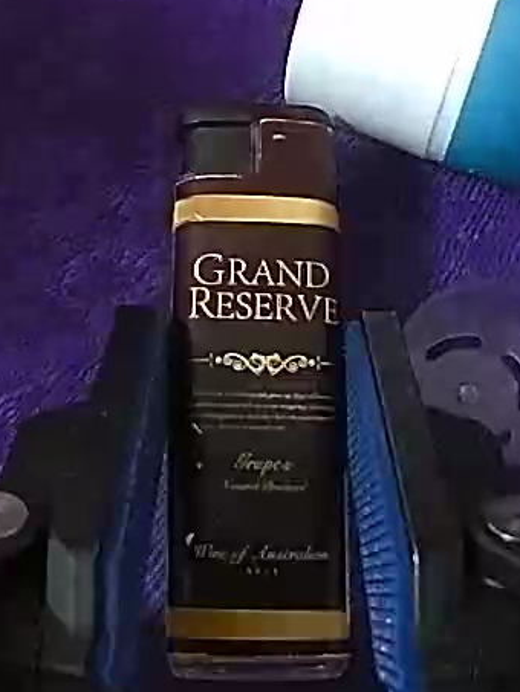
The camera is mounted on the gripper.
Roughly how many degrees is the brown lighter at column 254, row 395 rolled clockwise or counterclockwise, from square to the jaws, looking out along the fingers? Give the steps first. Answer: Ends: upper column 258, row 107; lower column 251, row 680
Axis, lower to upper (right, down, forward): x=0.01, y=-0.97, z=0.25
Fingers: x=0.00, y=-0.50, z=0.87
Result: 1 degree clockwise
